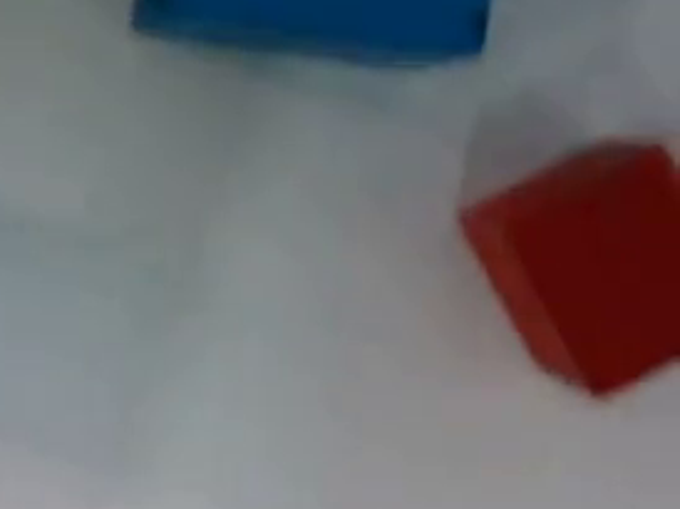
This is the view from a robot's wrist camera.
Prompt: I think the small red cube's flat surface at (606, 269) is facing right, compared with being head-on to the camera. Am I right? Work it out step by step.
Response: Normal (right, down, forward): [0.16, 0.11, -0.98]
Result: yes

